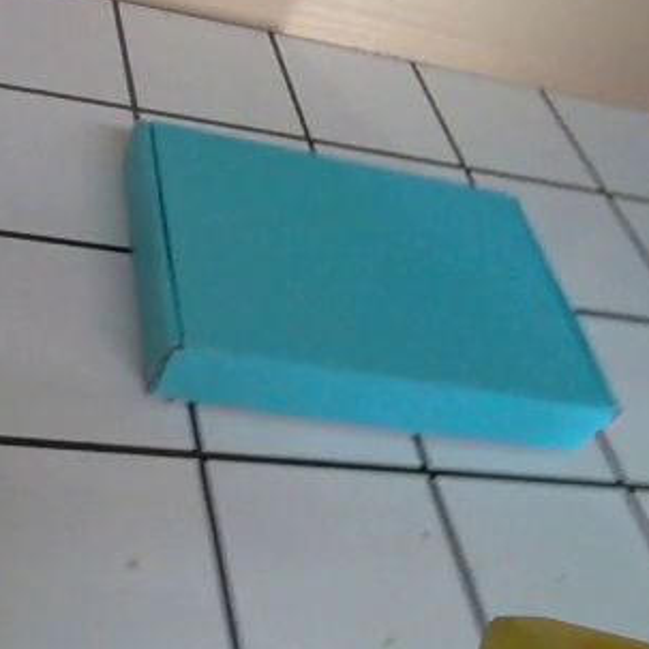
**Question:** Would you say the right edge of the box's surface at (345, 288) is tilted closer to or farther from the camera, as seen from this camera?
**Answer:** farther

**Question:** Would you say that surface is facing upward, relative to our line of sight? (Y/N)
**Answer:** Y

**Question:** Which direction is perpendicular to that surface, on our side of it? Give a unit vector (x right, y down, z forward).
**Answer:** [0.47, -0.59, -0.65]

